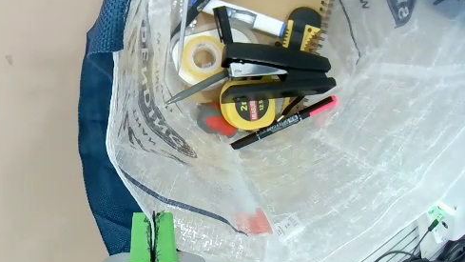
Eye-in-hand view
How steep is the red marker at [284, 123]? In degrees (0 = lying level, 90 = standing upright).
17°
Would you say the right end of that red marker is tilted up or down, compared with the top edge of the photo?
up
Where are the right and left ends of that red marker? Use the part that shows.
[337, 99] and [232, 147]
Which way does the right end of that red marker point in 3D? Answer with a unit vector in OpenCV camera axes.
[0.90, -0.41, -0.15]
